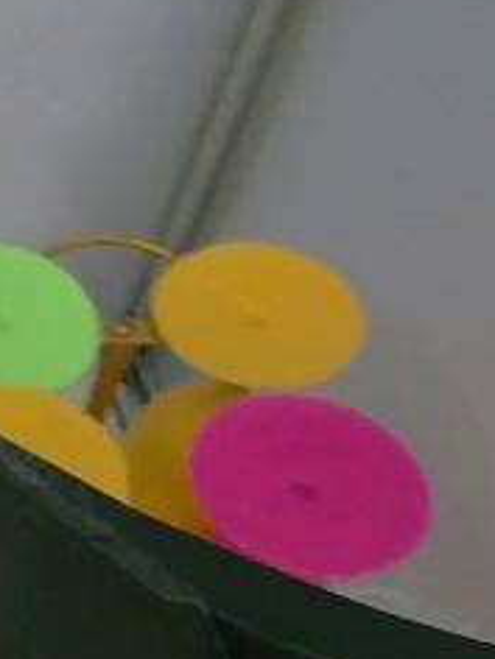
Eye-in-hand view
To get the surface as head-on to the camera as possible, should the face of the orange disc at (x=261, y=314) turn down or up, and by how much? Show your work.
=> Normal (right, down, forward): (0.19, -0.63, -0.75)
Result: turn it 41 deg down
